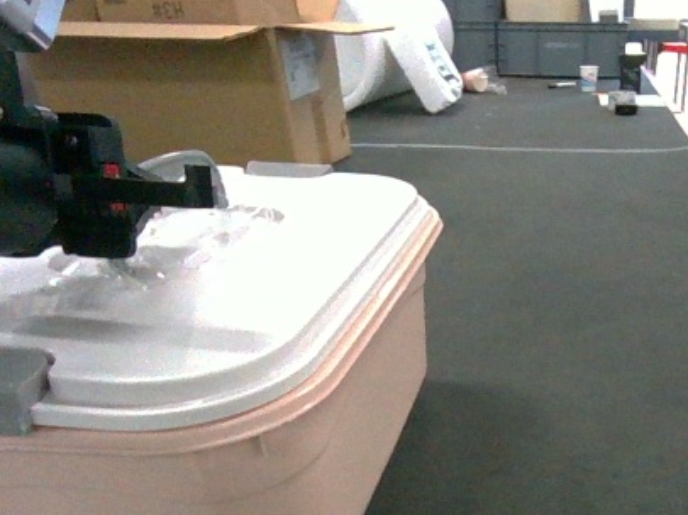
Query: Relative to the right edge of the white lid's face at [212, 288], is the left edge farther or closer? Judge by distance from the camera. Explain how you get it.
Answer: Normal (right, down, forward): (-0.12, -0.94, -0.32)
Result: Farther
